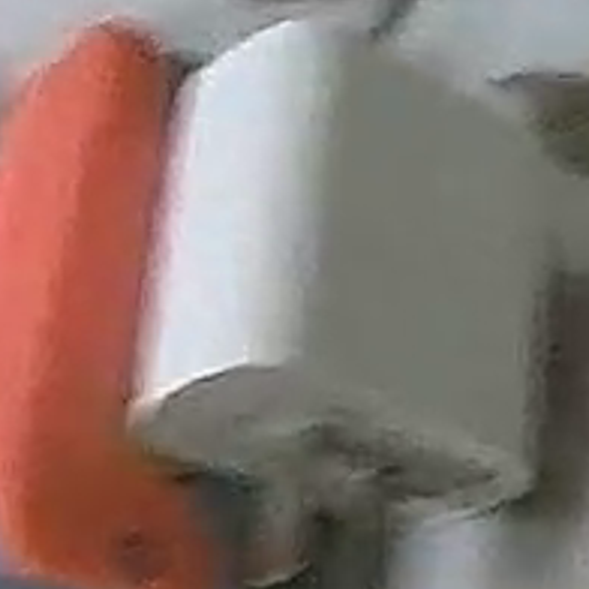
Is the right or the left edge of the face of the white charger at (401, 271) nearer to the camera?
The left edge.
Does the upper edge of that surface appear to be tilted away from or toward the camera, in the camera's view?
Away from the camera.
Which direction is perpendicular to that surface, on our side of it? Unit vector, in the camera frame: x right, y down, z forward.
x=0.63, y=-0.29, z=-0.72
